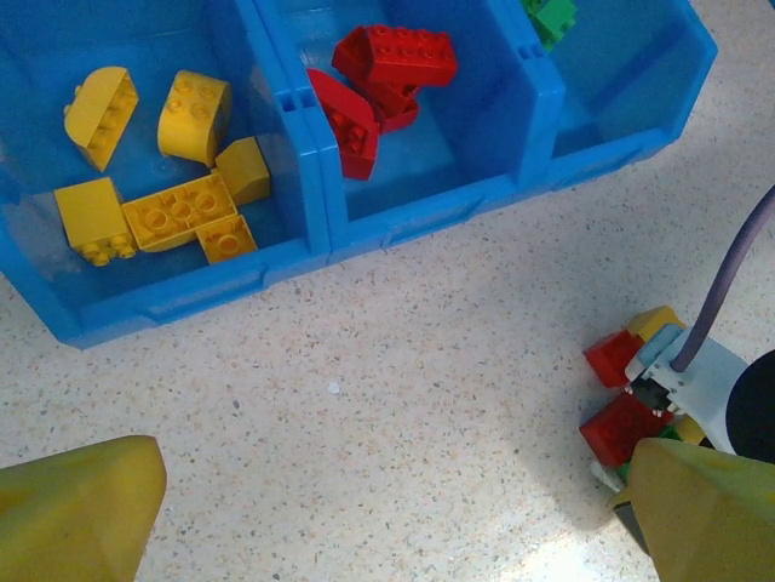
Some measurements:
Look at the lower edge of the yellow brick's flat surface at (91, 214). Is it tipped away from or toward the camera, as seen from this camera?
Toward.

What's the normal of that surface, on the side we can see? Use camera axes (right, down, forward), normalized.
(0.22, -0.25, -0.94)

